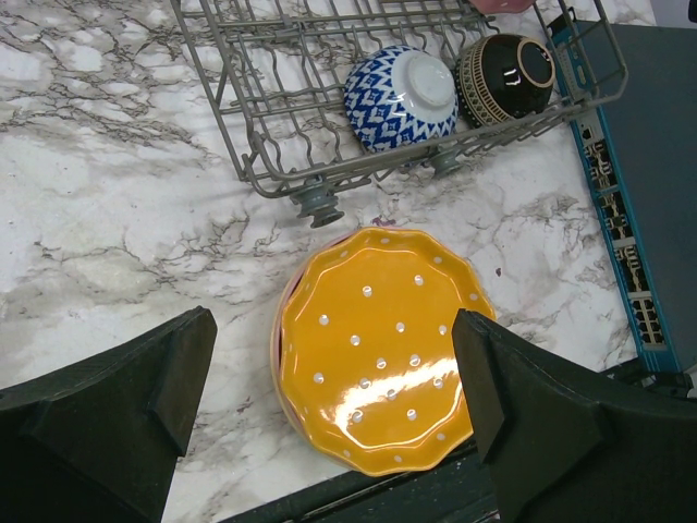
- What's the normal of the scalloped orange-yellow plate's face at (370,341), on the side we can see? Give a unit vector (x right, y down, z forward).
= [0.36, -0.16, -0.92]
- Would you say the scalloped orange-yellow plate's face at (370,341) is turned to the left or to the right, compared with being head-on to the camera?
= right
